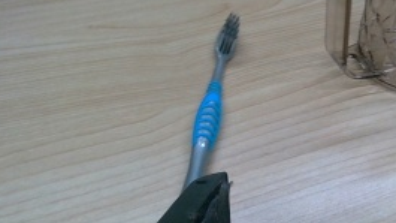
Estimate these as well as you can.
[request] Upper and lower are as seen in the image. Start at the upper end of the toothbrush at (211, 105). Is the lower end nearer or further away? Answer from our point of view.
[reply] nearer
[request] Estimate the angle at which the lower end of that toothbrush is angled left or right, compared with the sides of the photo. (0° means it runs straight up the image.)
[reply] 13° left
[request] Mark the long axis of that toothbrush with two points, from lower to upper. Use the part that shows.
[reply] (192, 191) and (233, 13)
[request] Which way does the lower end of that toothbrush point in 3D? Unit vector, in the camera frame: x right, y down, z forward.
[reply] x=-0.20, y=0.70, z=-0.69
